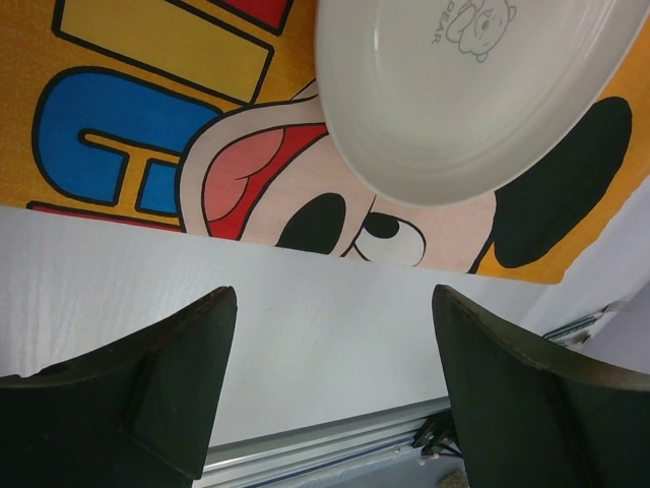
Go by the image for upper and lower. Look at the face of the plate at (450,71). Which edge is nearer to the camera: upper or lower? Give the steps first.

Normal (right, down, forward): [0.42, 0.59, -0.68]
Result: the upper edge

